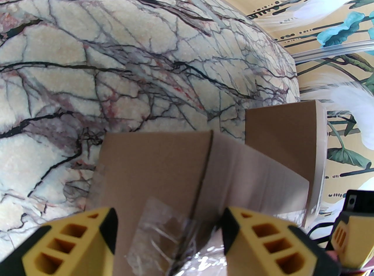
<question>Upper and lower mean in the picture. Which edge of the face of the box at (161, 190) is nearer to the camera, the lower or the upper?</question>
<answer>the lower edge</answer>
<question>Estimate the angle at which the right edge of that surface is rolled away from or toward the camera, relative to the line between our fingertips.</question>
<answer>toward the camera by 51°</answer>
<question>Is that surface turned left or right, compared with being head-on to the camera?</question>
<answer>left</answer>
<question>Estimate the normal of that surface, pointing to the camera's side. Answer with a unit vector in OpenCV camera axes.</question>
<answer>x=-0.70, y=-0.33, z=-0.64</answer>
